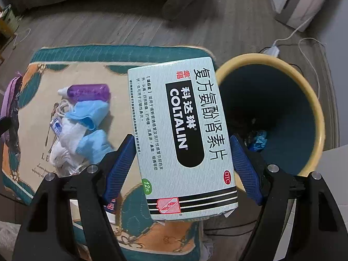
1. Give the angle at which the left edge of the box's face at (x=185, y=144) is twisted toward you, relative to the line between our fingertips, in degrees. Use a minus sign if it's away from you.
-1
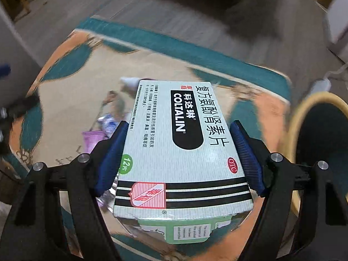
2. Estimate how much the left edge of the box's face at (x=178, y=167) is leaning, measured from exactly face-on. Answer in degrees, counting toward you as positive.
4
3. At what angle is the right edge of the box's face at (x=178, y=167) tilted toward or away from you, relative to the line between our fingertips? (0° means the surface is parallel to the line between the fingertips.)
away by 3 deg
